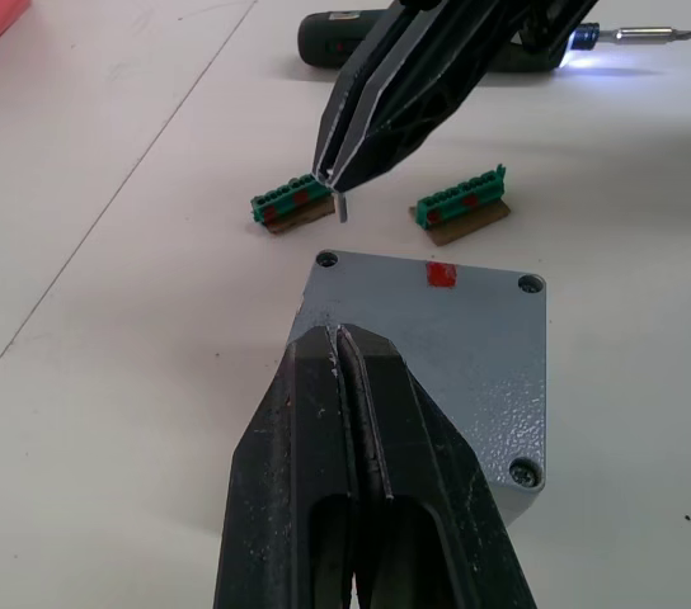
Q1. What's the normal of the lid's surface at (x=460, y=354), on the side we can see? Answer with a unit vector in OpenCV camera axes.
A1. x=-0.03, y=-0.61, z=-0.79

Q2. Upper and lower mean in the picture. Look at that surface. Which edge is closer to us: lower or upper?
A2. the lower edge

